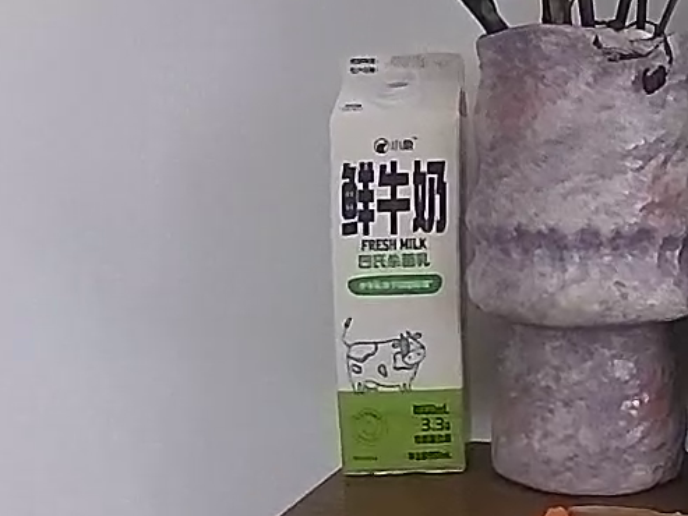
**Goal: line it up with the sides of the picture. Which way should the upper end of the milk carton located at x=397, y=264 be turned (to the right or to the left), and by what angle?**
Turn it to the right by 1°

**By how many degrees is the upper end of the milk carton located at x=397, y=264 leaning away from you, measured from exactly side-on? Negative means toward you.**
-6

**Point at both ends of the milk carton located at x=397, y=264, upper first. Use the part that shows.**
x=397, y=54 and x=407, y=475

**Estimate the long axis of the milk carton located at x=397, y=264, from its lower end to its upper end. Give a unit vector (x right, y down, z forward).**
(-0.04, -1.00, -0.09)

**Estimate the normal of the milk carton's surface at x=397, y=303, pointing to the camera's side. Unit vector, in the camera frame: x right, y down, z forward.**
(-0.19, 0.10, -0.98)

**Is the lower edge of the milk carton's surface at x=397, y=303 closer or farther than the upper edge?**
Farther

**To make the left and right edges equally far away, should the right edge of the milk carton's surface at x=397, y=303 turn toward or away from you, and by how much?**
Turn it away from me by 8°

